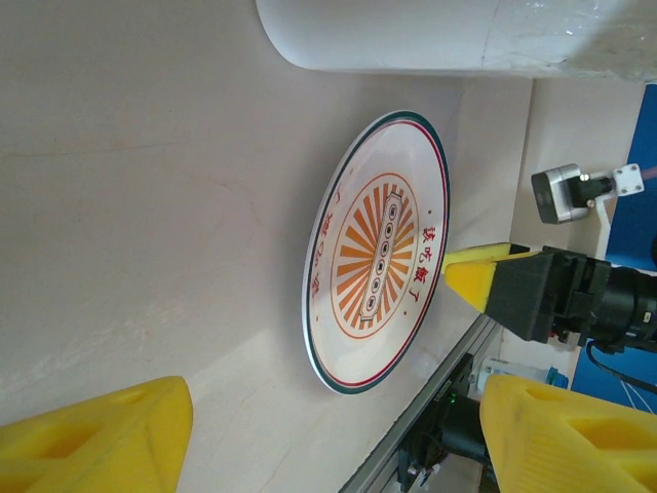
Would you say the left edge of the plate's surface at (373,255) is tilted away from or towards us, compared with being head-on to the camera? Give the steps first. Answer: Normal (right, down, forward): [0.78, 0.19, -0.59]
Result: towards
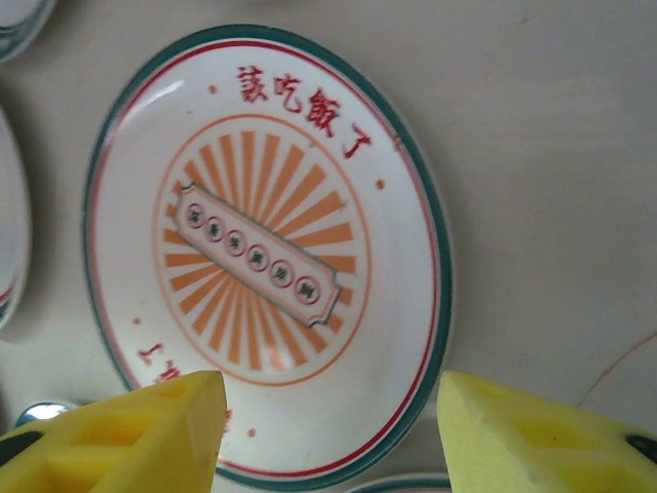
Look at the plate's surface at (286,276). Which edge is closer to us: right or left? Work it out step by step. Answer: Normal (right, down, forward): [-0.49, 0.13, -0.87]
Result: right
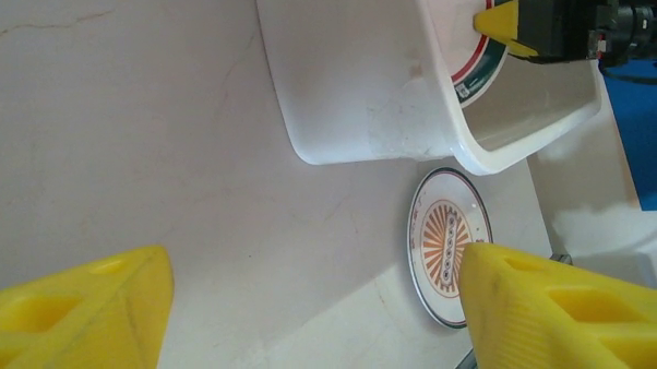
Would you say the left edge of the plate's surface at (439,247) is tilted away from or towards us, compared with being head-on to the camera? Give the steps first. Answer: Normal (right, down, forward): [0.68, -0.09, -0.73]
Result: towards
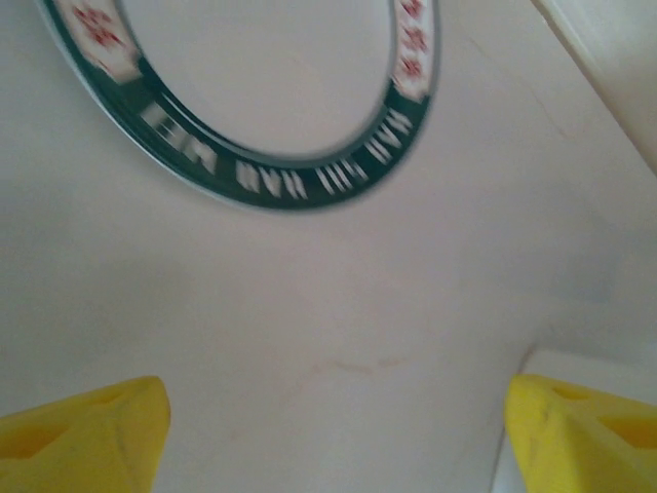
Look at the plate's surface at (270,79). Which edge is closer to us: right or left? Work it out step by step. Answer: Normal (right, down, forward): [0.60, 0.05, -0.80]
Result: left
